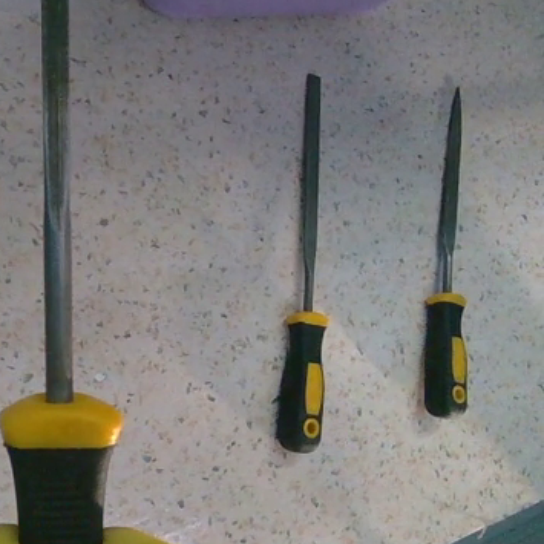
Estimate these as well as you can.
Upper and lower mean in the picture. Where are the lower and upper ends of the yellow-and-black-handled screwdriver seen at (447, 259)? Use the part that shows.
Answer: (441, 417) and (454, 90)
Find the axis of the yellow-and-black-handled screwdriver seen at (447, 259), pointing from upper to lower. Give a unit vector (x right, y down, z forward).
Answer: x=-0.08, y=0.93, z=-0.37
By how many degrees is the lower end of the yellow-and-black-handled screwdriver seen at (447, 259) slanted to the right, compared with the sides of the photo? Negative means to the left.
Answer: -2
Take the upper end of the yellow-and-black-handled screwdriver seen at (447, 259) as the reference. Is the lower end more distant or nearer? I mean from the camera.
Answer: Nearer
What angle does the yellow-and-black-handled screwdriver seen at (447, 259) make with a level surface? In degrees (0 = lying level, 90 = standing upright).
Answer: 5 deg
